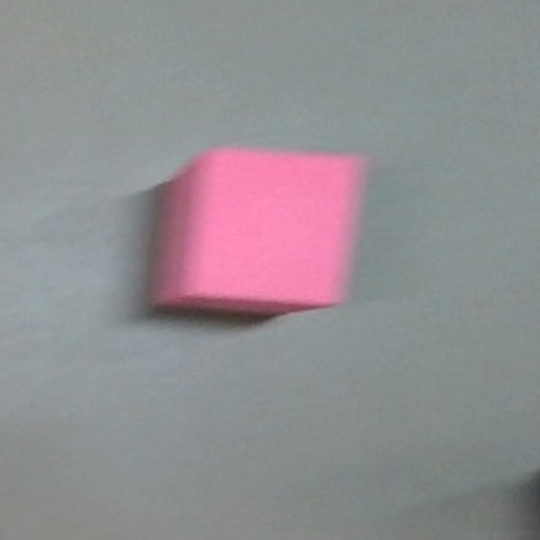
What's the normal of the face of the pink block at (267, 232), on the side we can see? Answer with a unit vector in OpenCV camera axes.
[0.31, -0.10, -0.94]
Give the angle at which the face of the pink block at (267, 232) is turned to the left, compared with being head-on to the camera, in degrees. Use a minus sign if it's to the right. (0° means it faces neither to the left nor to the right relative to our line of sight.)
-18
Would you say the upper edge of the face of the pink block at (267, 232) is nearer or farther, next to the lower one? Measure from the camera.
Farther.
